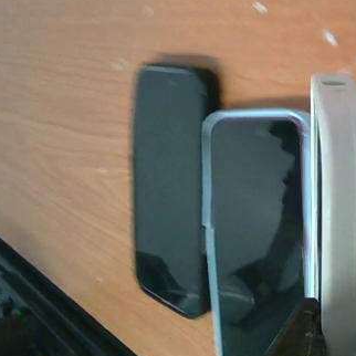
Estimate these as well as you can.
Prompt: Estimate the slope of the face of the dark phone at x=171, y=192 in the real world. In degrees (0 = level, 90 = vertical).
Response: 1°

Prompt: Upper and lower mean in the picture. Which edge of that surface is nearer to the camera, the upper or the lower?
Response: the upper edge

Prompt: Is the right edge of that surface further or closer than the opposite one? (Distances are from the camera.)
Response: closer

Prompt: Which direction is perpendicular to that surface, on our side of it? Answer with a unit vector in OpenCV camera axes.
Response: (-0.83, 0.12, -0.54)

